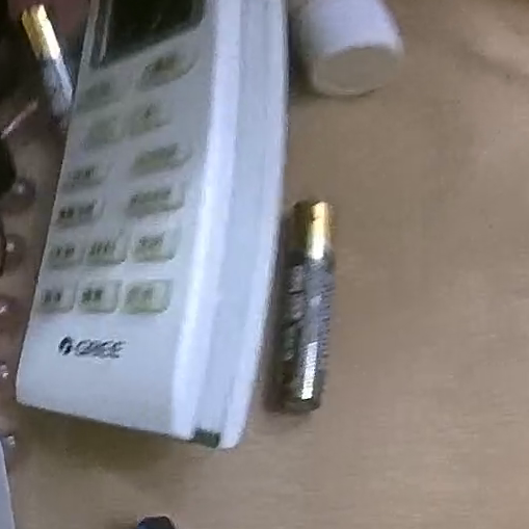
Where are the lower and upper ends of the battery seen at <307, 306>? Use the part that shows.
<296, 412> and <310, 200>
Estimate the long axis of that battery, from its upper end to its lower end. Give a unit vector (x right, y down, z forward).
(-0.07, 0.97, -0.24)
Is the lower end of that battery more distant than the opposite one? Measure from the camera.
No.
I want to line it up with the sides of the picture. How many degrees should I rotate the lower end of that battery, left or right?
Turn it 4° right.
